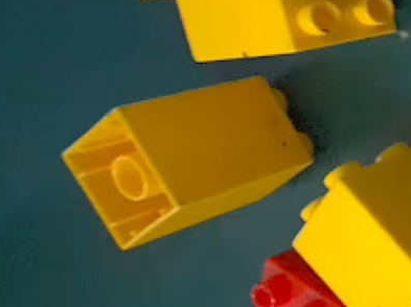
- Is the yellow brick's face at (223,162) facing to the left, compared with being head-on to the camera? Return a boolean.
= False
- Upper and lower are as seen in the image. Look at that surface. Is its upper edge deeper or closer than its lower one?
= Deeper
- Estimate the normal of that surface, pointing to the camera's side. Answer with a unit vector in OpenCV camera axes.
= x=0.40, y=-0.24, z=-0.89
